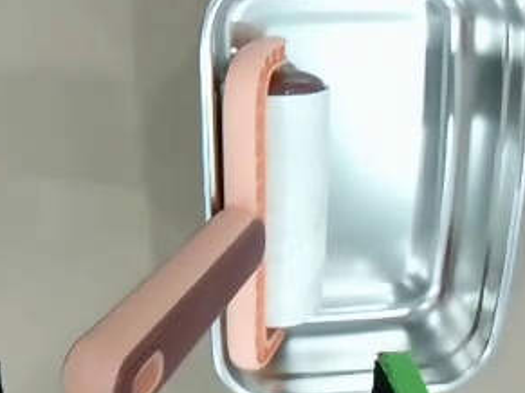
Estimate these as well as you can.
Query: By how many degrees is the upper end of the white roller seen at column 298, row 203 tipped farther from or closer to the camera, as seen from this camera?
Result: 18° closer to the camera
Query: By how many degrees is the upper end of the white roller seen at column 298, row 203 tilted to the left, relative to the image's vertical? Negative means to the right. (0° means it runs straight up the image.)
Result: -2
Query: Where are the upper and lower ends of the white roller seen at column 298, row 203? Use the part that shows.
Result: column 301, row 77 and column 291, row 328
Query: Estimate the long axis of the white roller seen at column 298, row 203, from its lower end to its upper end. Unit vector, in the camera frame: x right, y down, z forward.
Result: x=0.02, y=-0.96, z=-0.29
